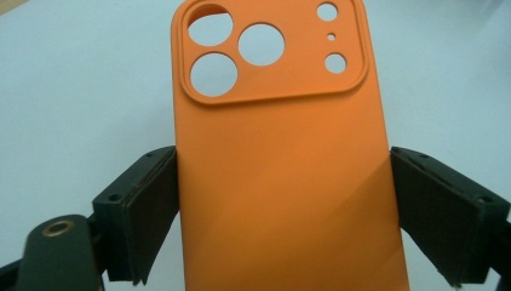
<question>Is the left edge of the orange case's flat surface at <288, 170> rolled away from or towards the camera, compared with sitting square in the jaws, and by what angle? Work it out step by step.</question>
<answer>Normal (right, down, forward): (-0.02, -0.09, -1.00)
Line between the fingertips: (1.00, 0.00, 0.00)
Result: Away by 1°.</answer>
